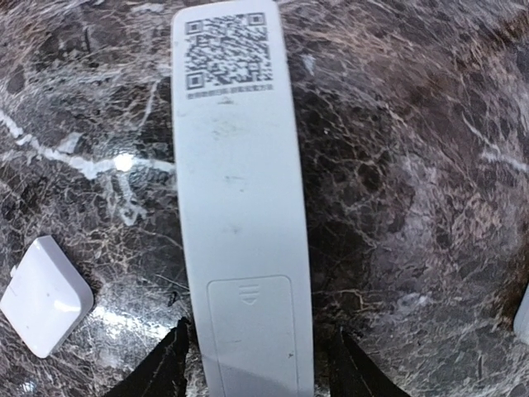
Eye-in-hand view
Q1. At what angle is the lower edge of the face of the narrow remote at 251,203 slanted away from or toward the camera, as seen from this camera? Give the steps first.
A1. Normal (right, down, forward): x=-0.03, y=0.01, z=-1.00
Result: away by 1 degree

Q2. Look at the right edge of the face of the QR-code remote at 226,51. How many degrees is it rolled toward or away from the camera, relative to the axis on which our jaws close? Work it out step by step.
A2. Normal (right, down, forward): x=-0.02, y=0.00, z=-1.00
Line between the fingertips: x=1.00, y=-0.01, z=0.02
Result: toward by 2 degrees

